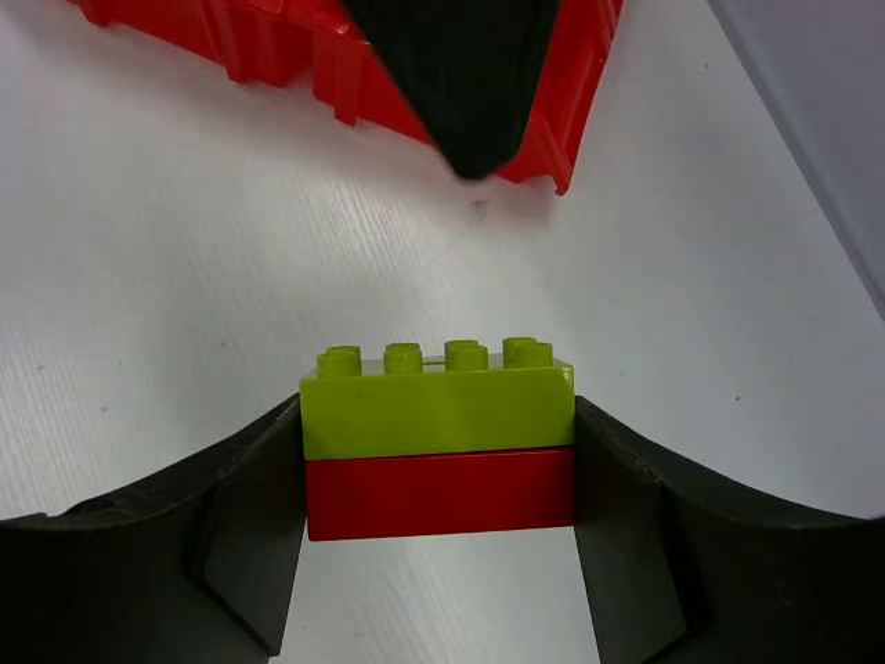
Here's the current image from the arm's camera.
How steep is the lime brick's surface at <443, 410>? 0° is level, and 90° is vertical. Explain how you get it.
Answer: Normal (right, down, forward): (0.06, 0.05, -1.00)
Up: (0.20, -0.20, -0.96)
Result: 17°
